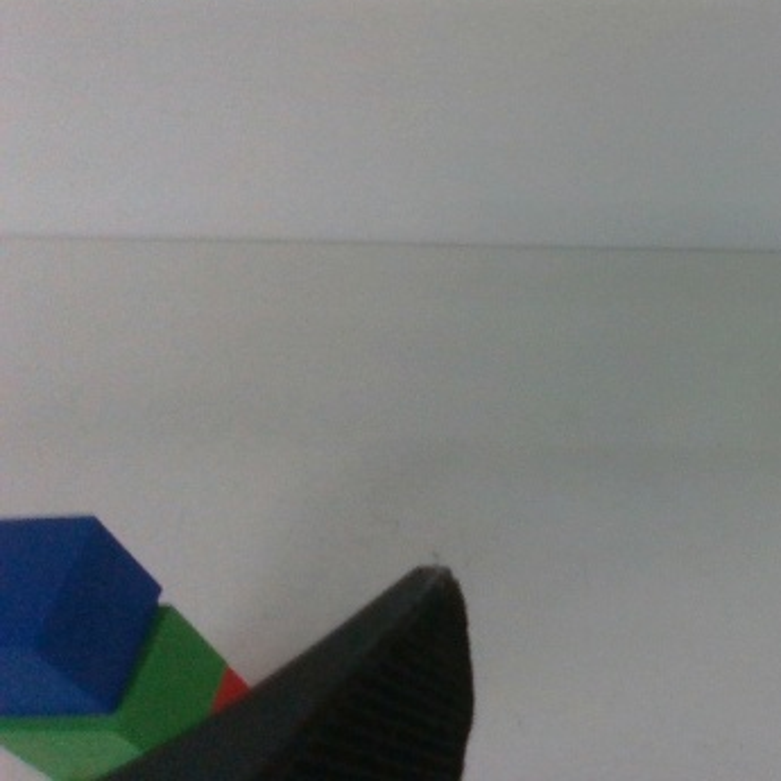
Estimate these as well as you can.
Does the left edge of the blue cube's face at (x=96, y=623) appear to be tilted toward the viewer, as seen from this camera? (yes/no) yes
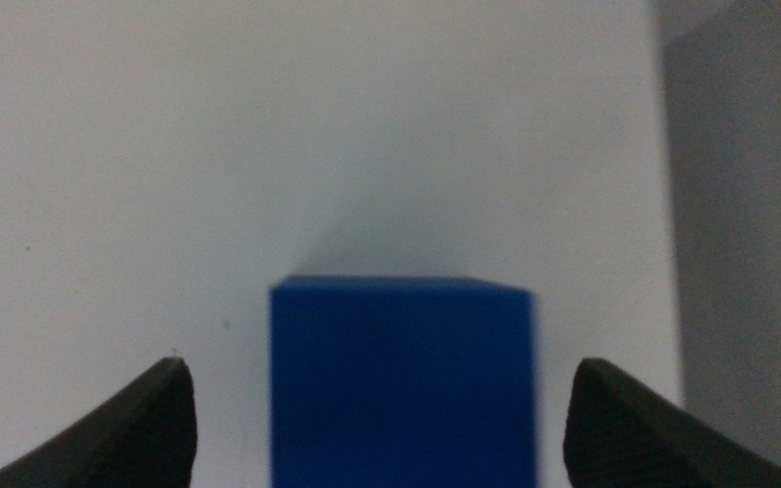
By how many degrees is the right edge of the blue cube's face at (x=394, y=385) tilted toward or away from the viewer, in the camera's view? 6° away
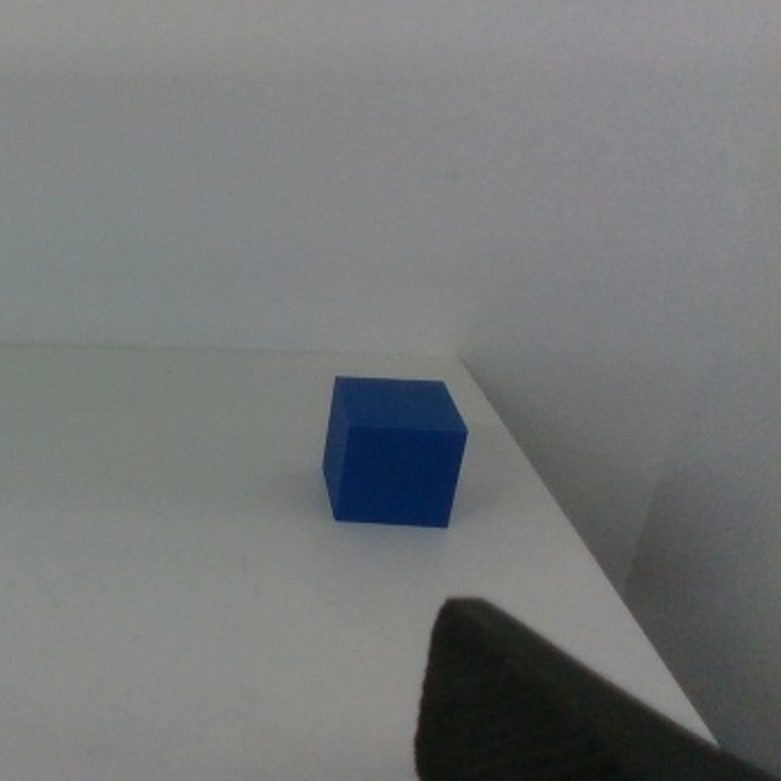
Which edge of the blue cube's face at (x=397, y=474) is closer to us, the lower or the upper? upper
